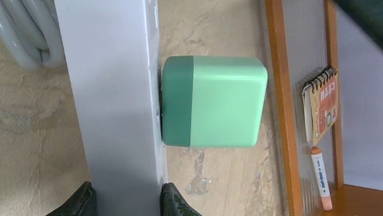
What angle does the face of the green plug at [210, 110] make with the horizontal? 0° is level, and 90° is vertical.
50 deg
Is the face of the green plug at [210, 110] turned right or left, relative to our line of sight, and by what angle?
right by 6 deg
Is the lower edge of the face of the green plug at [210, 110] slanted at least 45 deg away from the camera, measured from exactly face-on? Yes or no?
no
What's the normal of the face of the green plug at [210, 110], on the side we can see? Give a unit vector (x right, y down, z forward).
[0.04, 0.35, -0.93]
